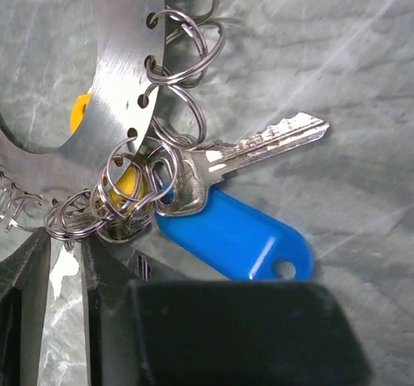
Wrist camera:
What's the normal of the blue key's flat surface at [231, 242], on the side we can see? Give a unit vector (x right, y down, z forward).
x=-0.39, y=0.13, z=-0.91
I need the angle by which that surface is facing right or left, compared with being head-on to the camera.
left by 21°
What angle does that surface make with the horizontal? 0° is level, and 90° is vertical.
7°
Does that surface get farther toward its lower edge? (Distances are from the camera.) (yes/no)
yes
